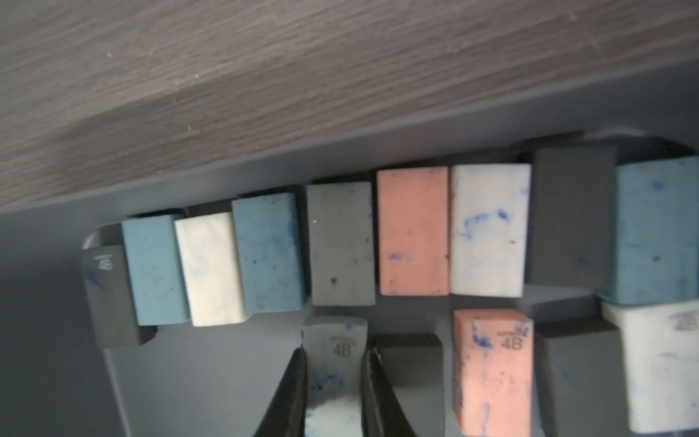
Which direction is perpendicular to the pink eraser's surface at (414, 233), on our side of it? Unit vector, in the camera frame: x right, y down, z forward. (-0.07, 0.10, -0.99)
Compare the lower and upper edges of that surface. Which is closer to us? Upper.
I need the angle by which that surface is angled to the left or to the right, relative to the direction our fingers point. Left by 6°.
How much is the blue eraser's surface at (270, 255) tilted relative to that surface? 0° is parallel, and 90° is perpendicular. 1°.
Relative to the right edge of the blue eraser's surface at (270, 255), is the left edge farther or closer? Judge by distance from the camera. Farther.
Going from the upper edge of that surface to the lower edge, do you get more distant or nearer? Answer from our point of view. More distant.
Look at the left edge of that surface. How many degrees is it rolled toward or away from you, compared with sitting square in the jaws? Away by 7°.
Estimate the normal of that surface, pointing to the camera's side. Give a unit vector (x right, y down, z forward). (-0.08, 0.10, -0.99)
